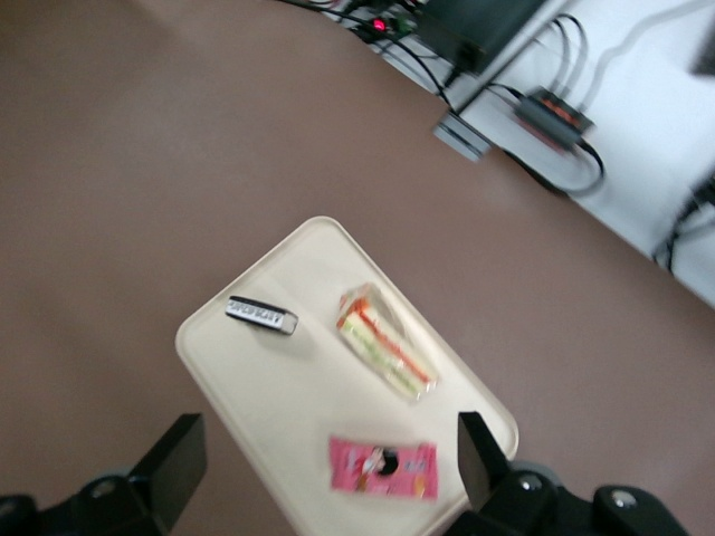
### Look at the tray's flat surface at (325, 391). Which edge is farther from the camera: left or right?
Left

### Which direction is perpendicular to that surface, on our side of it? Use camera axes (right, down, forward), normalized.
(-0.12, -0.25, -0.96)

